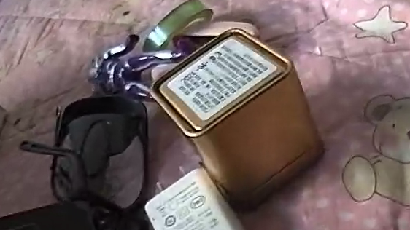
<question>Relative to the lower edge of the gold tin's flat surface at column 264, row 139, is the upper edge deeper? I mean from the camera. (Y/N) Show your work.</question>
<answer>Normal (right, down, forward): [0.39, 0.43, -0.81]
Result: N</answer>
